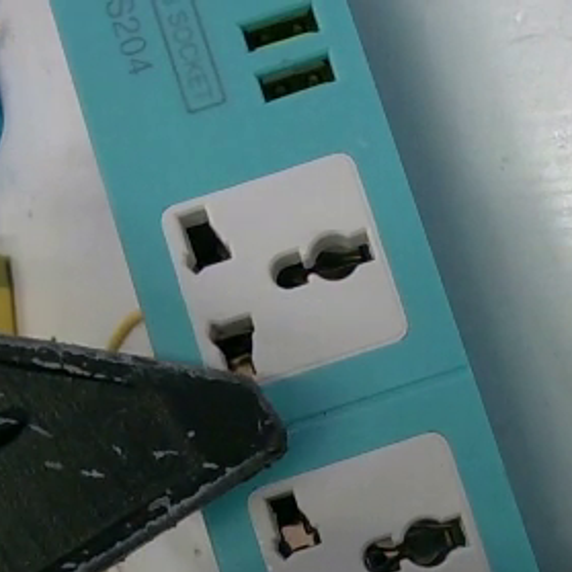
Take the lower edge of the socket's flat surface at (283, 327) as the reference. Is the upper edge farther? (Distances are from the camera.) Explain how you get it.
Normal (right, down, forward): [-0.18, -0.34, -0.92]
Result: yes

